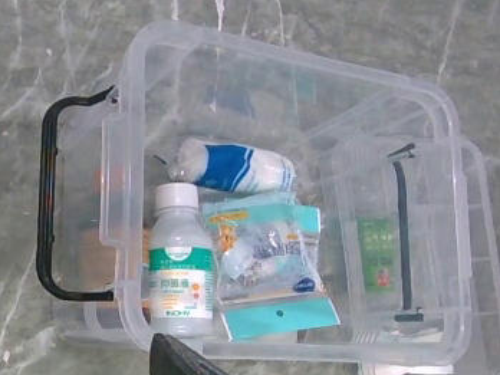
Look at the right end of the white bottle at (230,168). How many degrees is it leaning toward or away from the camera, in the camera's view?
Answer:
33 deg away
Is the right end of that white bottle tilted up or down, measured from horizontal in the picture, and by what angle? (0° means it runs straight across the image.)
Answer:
7 deg down
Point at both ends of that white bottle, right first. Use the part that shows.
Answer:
(295,176) and (168,160)
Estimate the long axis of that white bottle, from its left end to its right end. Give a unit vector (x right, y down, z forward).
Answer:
(0.81, 0.12, 0.57)
